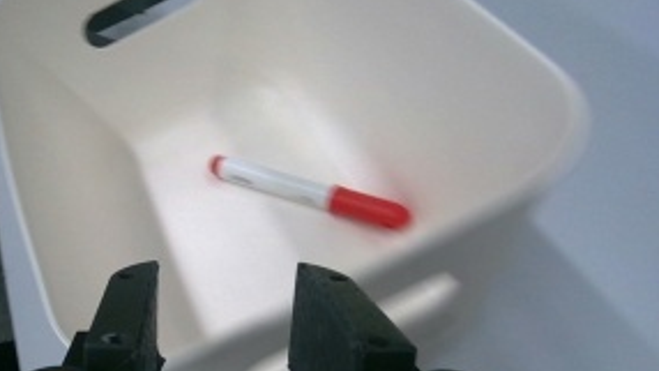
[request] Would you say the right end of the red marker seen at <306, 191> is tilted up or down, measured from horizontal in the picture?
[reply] down
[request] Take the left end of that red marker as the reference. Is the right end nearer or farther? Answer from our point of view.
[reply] nearer
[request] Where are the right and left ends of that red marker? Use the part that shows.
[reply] <409, 220> and <210, 164>
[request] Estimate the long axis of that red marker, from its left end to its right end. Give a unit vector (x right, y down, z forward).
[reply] (0.92, 0.27, -0.27)
